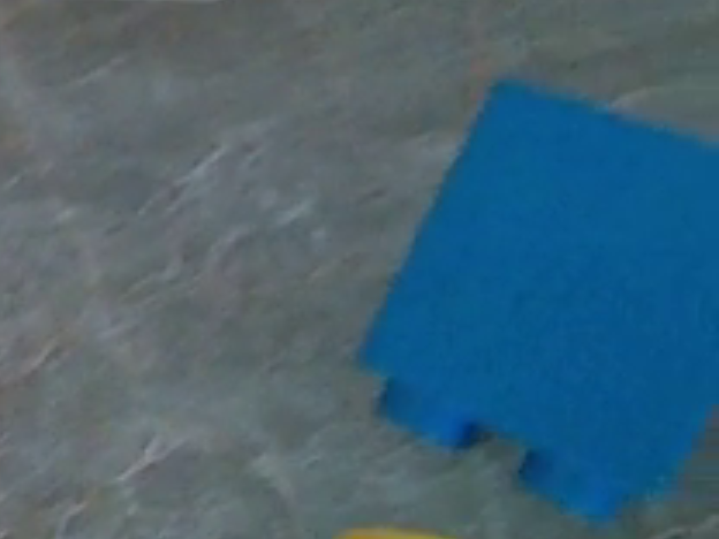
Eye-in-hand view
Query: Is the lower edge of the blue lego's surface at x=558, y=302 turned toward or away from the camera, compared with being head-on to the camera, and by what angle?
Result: toward by 5°
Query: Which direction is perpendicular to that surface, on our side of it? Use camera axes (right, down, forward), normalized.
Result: (-0.15, -0.11, -0.98)
